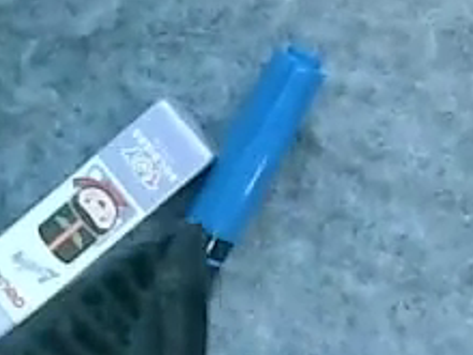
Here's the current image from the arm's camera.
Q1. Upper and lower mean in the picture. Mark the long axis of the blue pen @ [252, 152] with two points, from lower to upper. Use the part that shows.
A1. [196, 258] and [306, 48]

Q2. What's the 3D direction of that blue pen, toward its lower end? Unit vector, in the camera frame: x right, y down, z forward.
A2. x=-0.47, y=0.88, z=0.02

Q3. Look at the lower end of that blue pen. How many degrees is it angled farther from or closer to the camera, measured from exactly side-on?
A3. 0°

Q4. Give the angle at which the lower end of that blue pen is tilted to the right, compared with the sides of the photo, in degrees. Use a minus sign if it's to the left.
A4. -28

